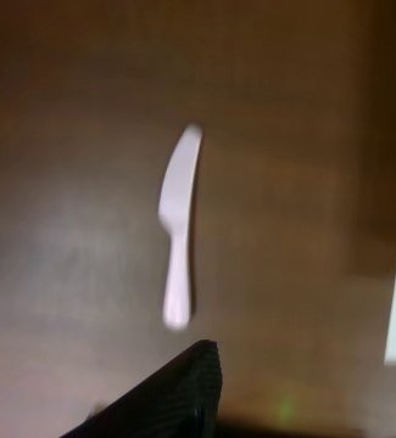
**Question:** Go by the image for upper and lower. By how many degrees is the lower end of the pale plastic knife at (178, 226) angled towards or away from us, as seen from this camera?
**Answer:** 32 deg away

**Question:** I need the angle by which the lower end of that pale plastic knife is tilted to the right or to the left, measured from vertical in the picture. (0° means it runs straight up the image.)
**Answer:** 1 deg left

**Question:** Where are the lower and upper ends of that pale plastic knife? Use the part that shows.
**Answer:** (177, 330) and (180, 123)

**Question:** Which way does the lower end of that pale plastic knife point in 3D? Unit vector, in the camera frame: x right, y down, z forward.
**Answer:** (-0.03, 0.88, 0.48)

